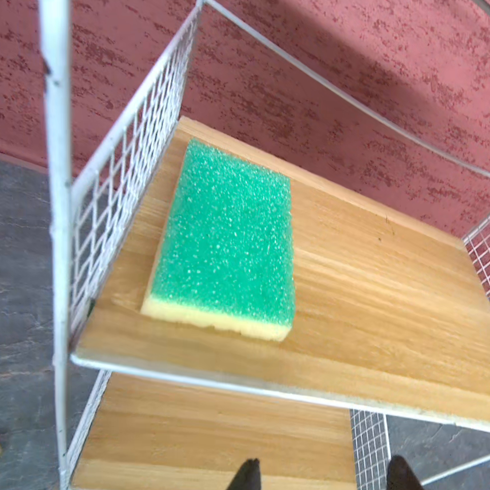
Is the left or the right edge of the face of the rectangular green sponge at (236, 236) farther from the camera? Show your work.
Normal (right, down, forward): x=0.31, y=-0.66, z=-0.68
Result: right
